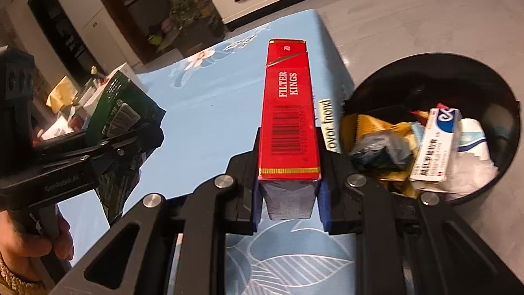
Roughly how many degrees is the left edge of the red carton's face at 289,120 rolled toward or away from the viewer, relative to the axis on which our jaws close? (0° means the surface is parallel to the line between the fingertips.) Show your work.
Normal (right, down, forward): [-0.10, -0.54, -0.84]
Line between the fingertips: [0.99, 0.02, -0.12]
Result: away from the viewer by 1 degree
